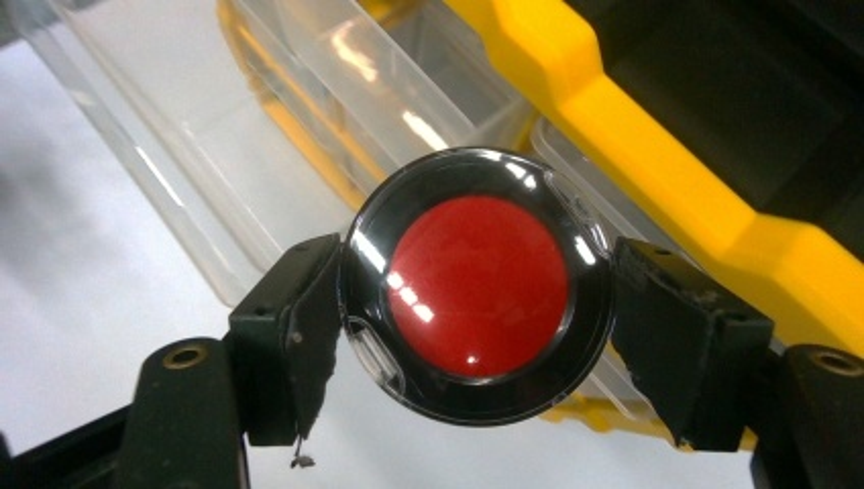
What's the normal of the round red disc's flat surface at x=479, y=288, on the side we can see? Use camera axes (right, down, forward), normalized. [-0.01, -0.11, -0.99]
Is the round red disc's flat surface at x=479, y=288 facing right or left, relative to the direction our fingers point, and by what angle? Left by 1 deg.
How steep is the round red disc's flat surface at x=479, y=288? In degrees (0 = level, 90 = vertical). 13 deg.
